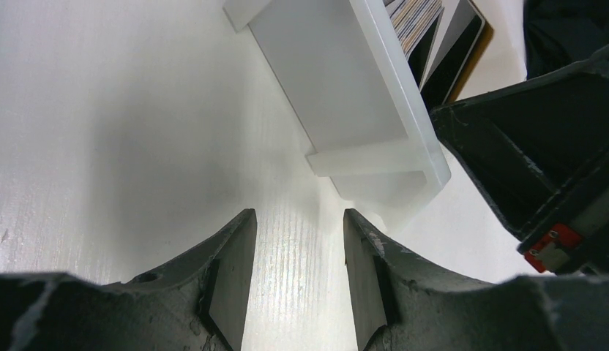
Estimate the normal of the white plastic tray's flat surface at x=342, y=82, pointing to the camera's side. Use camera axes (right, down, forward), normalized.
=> (-0.69, 0.56, -0.46)
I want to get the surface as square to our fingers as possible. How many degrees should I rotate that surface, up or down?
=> 0°
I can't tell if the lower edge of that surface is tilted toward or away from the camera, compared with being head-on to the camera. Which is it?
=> away from the camera
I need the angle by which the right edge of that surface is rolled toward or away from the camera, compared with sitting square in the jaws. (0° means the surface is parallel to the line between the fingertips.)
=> 44° toward the camera
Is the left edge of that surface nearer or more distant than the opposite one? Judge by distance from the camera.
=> more distant
